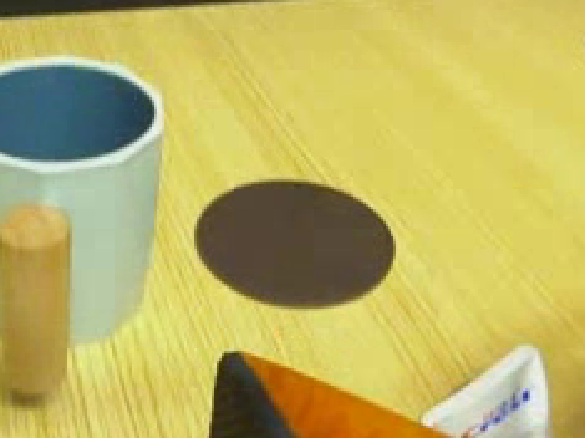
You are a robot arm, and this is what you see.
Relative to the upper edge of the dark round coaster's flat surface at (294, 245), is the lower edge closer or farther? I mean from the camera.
closer
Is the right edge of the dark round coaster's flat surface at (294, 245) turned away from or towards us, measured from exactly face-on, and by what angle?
13 deg away
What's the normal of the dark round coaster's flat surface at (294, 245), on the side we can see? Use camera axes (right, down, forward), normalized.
(0.16, -0.70, -0.70)
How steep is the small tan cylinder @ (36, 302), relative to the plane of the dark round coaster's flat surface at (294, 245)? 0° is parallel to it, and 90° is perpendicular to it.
80 deg
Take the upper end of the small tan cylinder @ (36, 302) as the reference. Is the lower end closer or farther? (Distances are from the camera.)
farther
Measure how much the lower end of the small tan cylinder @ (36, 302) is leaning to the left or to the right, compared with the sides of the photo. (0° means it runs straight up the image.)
1 deg left
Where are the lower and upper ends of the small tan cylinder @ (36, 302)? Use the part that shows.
(33, 399) and (37, 205)
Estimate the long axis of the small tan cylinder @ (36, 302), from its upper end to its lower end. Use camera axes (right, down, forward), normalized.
(-0.16, 0.81, 0.57)
